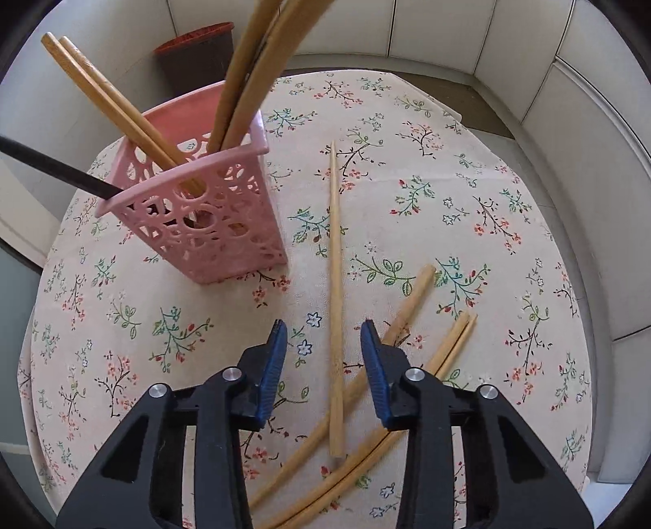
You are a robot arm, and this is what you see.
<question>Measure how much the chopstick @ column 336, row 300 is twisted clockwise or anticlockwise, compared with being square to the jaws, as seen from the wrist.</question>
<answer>0 deg</answer>
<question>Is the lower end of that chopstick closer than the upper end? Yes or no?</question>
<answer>yes</answer>
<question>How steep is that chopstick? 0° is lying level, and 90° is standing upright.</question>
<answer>1 deg</answer>
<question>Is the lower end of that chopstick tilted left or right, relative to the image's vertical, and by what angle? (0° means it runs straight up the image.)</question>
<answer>right by 1 deg</answer>
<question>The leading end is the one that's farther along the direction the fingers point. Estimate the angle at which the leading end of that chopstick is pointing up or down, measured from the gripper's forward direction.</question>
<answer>up by 52 deg</answer>
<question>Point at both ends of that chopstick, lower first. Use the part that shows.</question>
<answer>column 336, row 458 and column 333, row 141</answer>
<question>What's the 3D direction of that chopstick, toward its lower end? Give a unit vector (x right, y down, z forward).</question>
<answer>(0.00, 0.92, -0.39)</answer>
